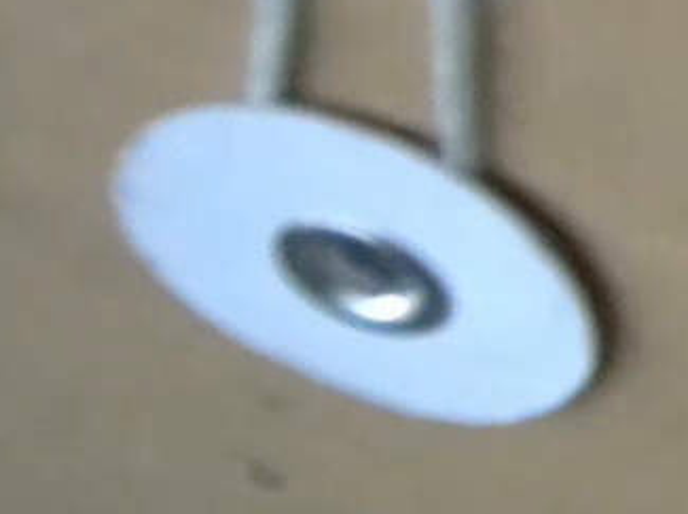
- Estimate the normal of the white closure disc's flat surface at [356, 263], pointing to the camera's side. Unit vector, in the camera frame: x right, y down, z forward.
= (-0.55, 0.72, -0.42)
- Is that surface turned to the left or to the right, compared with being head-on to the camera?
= left
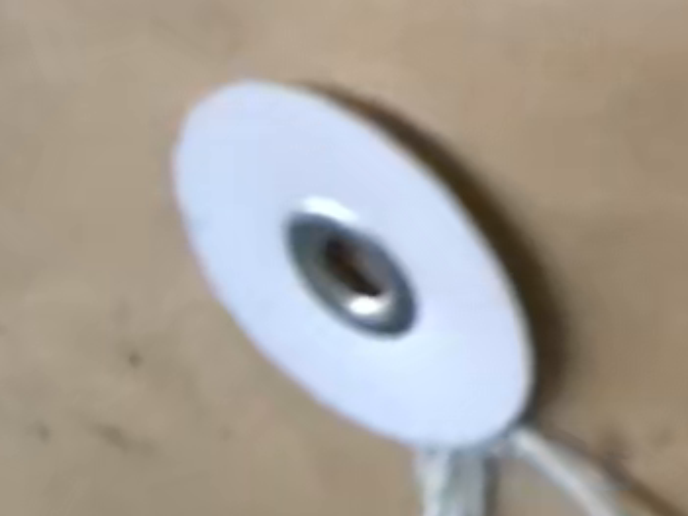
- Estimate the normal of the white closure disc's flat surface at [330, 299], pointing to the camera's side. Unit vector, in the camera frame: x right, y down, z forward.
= (-0.57, 0.61, -0.55)
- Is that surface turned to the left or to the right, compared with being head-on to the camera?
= left
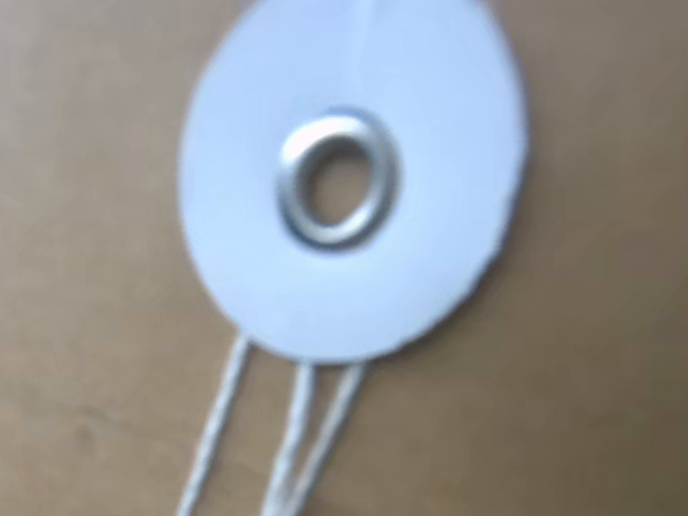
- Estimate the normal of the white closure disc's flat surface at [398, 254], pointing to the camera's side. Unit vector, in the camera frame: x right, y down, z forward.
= (-0.23, 0.07, -0.97)
